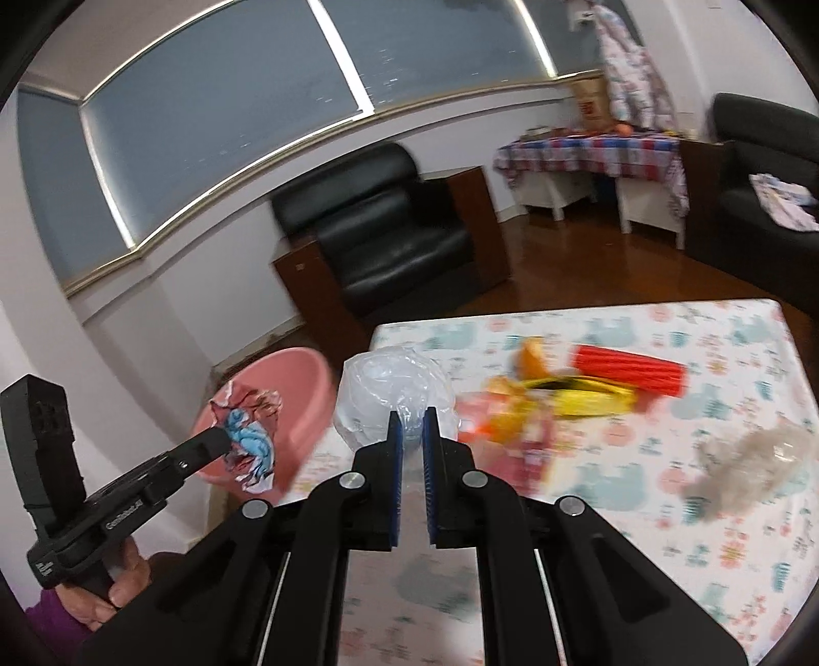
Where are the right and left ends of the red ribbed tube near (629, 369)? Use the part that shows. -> (685, 384) and (573, 356)
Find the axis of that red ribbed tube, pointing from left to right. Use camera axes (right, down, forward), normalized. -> x=0.78, y=0.20, z=-0.59
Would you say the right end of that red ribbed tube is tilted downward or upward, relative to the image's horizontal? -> Downward.
